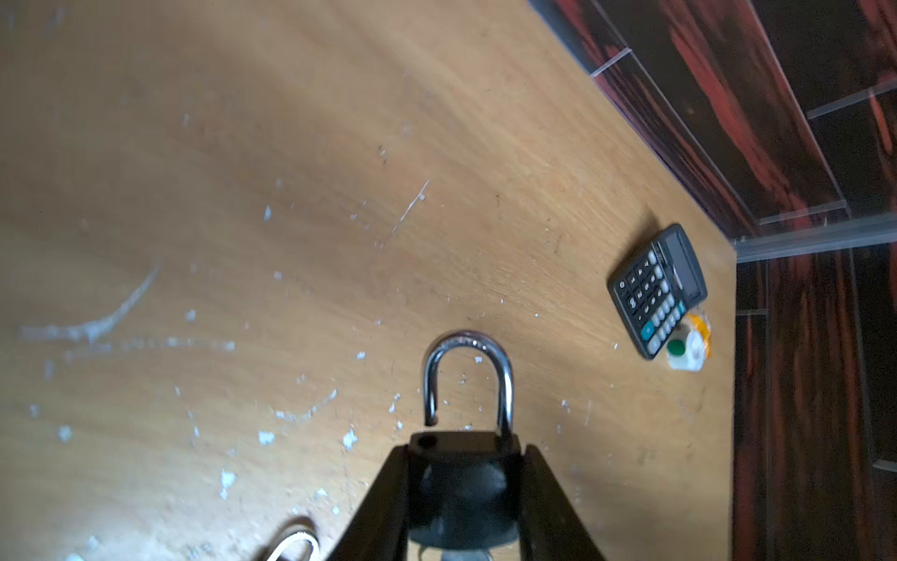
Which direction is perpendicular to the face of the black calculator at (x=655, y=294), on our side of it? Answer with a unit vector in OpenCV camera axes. [0.38, -0.05, -0.92]
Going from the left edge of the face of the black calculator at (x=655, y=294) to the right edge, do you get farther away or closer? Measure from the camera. farther away
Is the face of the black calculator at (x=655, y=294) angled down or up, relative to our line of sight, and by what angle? up by 2 degrees
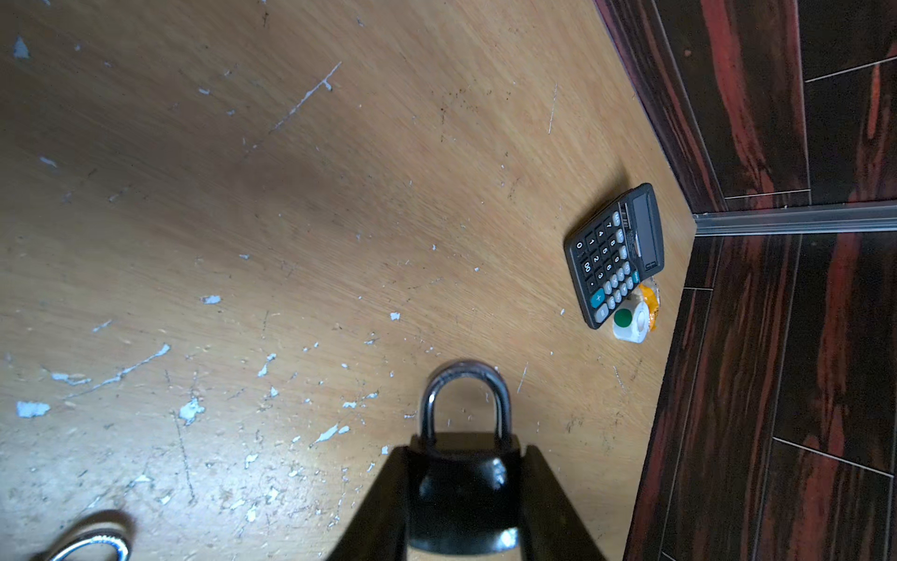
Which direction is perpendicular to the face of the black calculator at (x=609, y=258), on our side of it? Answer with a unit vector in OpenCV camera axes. [0.47, 0.15, -0.87]
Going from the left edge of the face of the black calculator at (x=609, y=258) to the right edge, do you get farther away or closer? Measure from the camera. farther away
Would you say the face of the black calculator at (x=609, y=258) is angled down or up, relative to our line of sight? down
